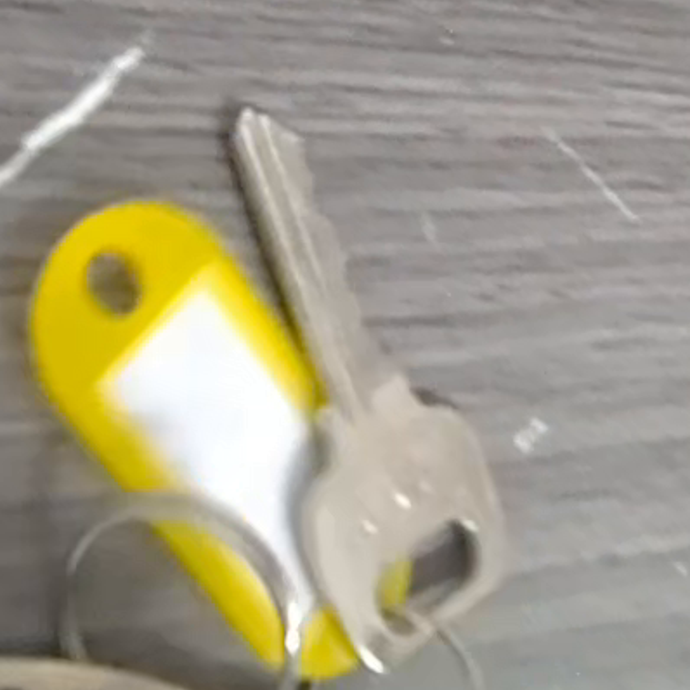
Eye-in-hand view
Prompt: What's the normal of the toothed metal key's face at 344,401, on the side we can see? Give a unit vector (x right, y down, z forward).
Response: (0.52, -0.15, -0.84)

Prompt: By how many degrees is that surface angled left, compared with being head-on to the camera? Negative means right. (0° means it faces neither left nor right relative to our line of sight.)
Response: -32

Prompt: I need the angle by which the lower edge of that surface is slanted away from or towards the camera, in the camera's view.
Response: 7 degrees towards the camera

